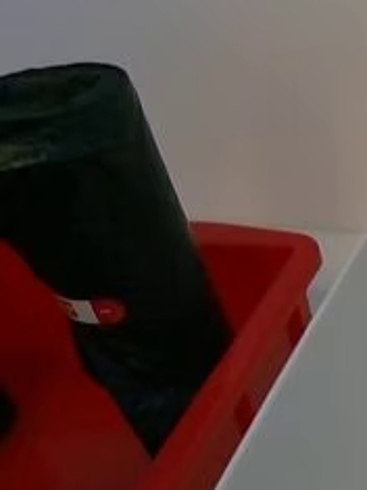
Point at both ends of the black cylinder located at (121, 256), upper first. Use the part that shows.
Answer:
(57, 65) and (183, 440)
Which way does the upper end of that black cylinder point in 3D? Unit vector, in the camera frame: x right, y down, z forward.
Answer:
x=-0.22, y=-0.82, z=-0.54
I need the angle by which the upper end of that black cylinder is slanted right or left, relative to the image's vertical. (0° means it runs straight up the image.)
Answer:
Left by 19 degrees
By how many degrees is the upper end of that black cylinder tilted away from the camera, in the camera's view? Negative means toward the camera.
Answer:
-34
